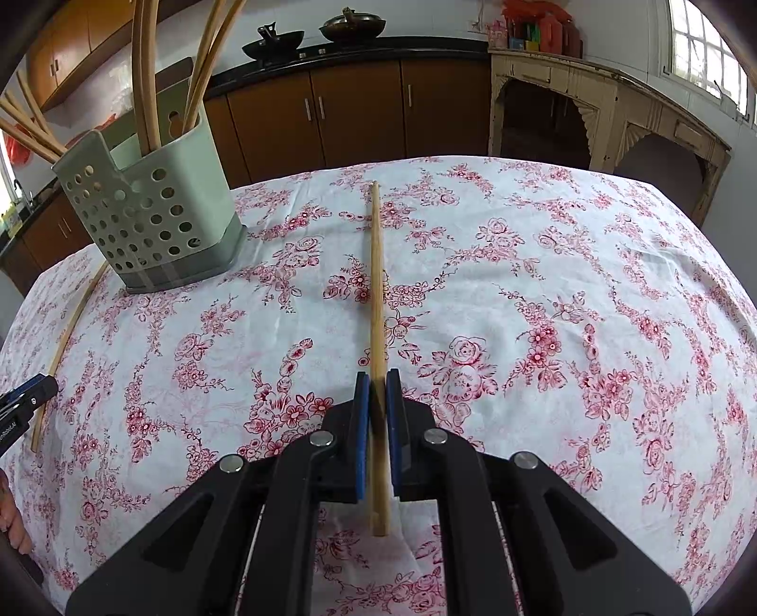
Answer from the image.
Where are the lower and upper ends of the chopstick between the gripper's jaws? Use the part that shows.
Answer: x=380, y=536 and x=375, y=181
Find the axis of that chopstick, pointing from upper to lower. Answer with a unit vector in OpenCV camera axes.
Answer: (0.01, 0.76, -0.65)
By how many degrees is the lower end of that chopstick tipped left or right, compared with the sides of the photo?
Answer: Right by 1°.
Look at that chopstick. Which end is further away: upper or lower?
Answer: Upper.
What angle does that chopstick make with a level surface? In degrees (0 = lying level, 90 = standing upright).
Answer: 0°.
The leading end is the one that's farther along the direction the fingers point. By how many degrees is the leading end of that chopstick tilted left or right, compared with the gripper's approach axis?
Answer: Left by 1°.
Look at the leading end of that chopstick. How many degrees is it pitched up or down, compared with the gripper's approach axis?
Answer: Up by 35°.
